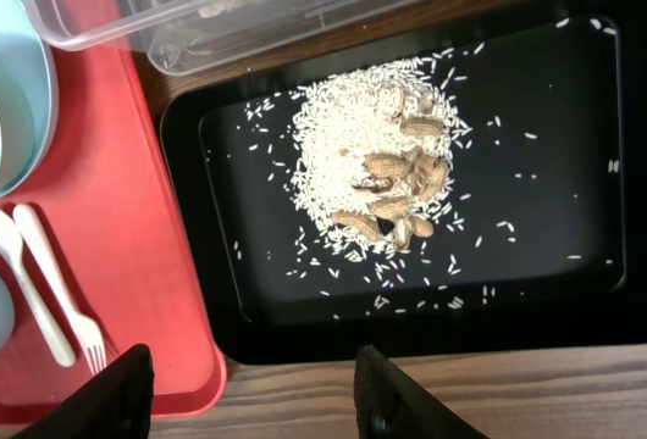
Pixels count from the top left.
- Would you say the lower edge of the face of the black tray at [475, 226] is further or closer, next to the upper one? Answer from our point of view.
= Further.
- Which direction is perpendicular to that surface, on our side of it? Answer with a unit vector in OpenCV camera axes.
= x=-0.07, y=0.24, z=-0.97
